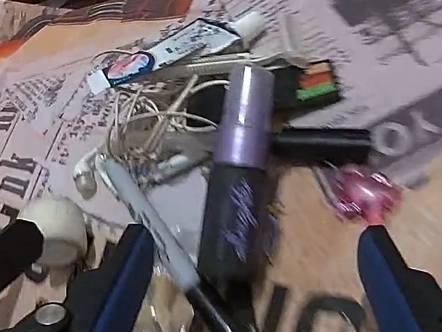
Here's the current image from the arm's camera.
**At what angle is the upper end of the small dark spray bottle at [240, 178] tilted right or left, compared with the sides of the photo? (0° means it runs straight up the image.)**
7 degrees right

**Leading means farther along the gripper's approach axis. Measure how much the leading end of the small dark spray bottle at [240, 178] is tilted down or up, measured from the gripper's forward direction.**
54 degrees up

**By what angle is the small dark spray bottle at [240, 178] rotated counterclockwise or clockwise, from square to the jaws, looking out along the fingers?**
7 degrees clockwise

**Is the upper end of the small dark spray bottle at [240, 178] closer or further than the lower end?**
further

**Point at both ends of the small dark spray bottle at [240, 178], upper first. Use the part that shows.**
[253, 66] and [228, 289]

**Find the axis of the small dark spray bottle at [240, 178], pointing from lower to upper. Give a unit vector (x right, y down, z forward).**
[0.13, -0.95, 0.28]

